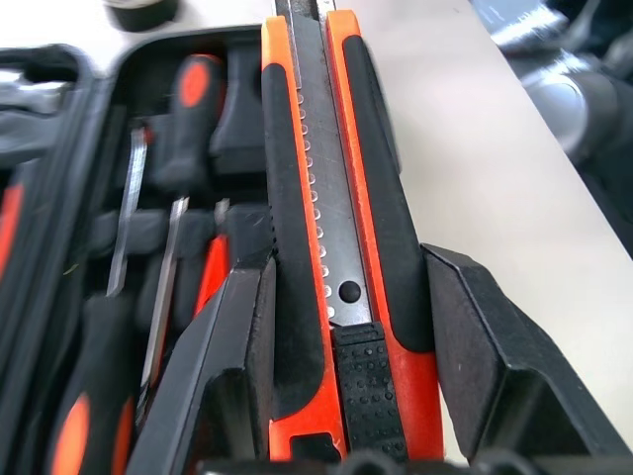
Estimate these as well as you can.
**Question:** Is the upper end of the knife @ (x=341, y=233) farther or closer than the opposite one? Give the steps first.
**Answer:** Ends: upper (x=308, y=2); lower (x=372, y=463)
Axis, lower to upper (right, down, forward): [-0.10, -0.90, 0.43]
Result: farther

